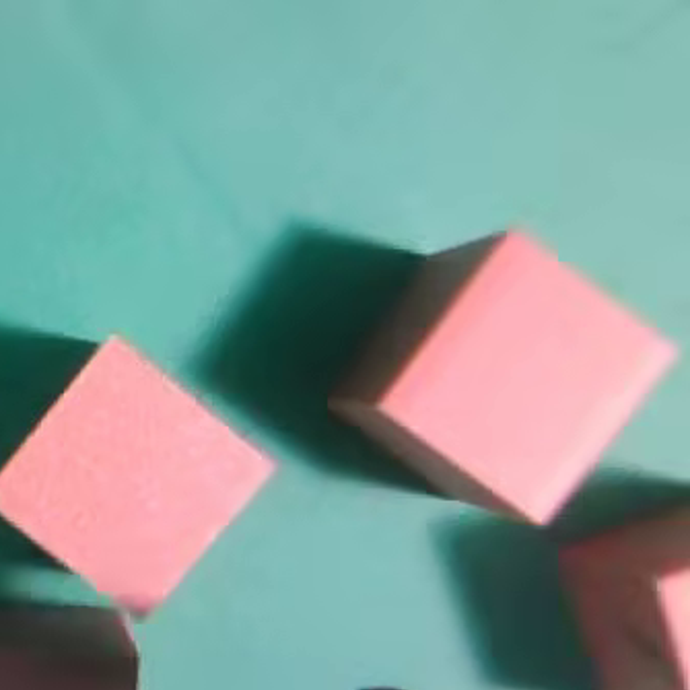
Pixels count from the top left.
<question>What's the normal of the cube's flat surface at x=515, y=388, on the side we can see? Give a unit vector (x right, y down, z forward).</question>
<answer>x=0.26, y=0.00, z=-0.96</answer>
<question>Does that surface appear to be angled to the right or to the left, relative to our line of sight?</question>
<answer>To the right</answer>
